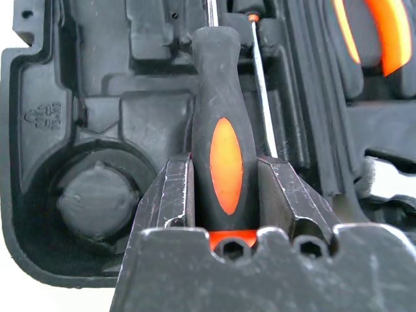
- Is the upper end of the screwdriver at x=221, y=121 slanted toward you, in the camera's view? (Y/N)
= N
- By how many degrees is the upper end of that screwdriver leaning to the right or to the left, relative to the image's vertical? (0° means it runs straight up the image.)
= left by 7°
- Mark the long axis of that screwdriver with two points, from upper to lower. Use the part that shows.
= x=207, y=0 and x=234, y=230
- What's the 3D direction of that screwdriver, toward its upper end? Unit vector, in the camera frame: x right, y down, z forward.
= [-0.10, -0.97, 0.22]
